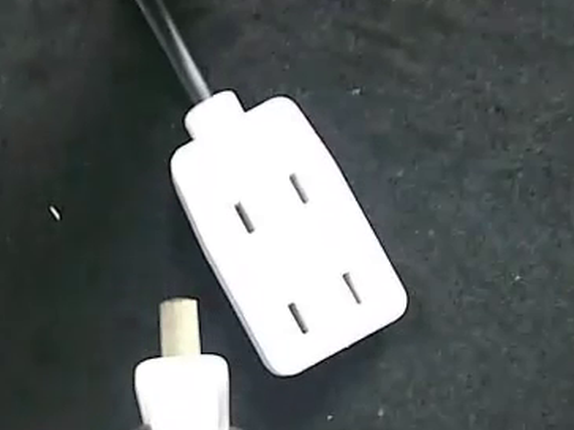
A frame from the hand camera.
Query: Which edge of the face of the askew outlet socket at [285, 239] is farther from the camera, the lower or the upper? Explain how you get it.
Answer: Normal (right, down, forward): x=0.05, y=-0.22, z=-0.97
Result: The upper edge
